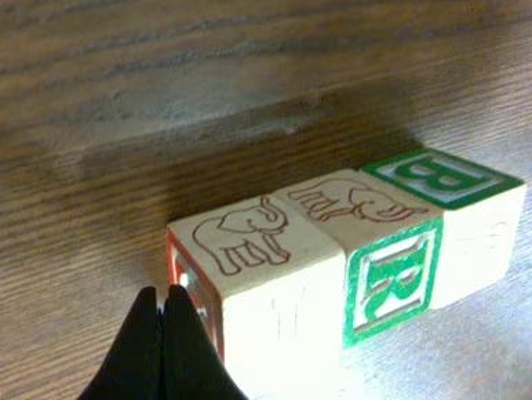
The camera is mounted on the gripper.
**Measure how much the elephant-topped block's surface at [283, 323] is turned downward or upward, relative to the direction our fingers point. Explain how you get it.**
Normal (right, down, forward): (0.55, 0.37, -0.75)
Fingers: (-0.18, -0.53, 0.83)
Result: 9° upward.

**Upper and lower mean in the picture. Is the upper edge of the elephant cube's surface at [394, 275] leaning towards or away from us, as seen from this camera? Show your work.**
Normal (right, down, forward): (0.56, 0.36, -0.74)
Result: Towards us.

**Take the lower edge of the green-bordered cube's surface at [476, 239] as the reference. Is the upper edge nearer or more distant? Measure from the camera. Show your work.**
Normal (right, down, forward): (0.56, 0.38, -0.73)
Result: Nearer.

